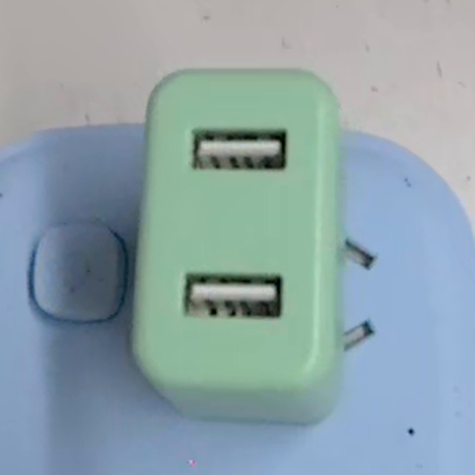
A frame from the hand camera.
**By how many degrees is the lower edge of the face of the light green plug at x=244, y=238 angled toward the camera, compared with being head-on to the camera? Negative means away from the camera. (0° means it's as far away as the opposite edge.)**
13

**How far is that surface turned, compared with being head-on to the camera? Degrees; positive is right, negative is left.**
-5

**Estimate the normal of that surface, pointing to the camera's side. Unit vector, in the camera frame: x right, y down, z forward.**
[-0.09, -0.22, -0.97]

